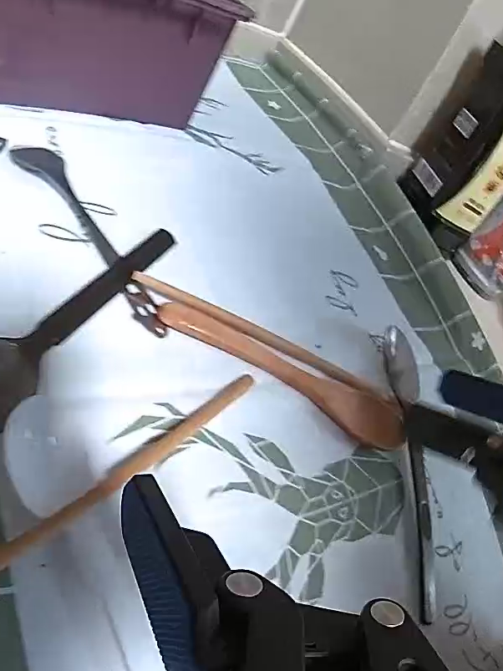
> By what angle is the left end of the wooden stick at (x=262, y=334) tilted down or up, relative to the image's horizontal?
up by 26°
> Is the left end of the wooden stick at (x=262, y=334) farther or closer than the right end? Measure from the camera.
closer
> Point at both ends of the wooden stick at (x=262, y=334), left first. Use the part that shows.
(x=133, y=274) and (x=386, y=399)
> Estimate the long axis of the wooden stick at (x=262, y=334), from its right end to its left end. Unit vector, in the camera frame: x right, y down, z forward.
x=-0.84, y=-0.39, z=-0.37
